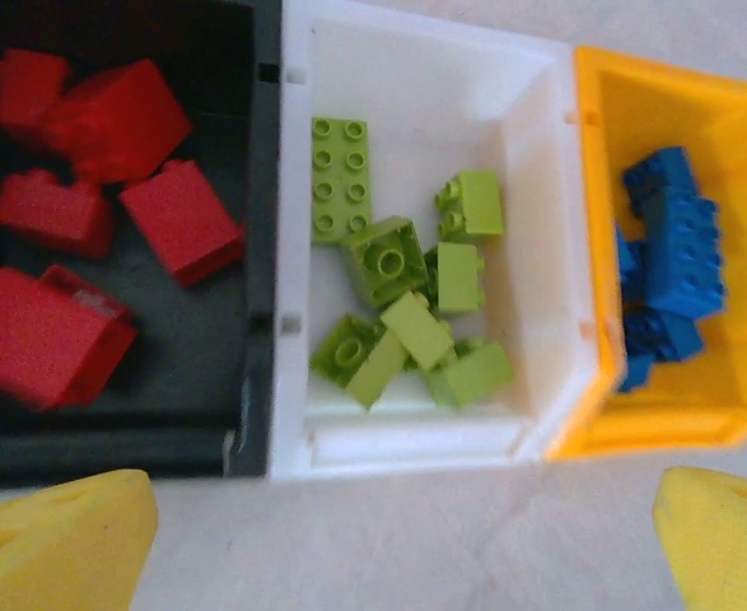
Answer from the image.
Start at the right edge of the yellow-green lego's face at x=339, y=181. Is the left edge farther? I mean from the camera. no
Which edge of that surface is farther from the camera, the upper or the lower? upper
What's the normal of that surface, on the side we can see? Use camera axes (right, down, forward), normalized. (0.25, -0.15, -0.96)
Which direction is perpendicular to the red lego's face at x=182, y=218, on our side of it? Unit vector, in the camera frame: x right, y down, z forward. (0.22, -0.14, -0.96)
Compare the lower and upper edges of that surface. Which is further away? upper
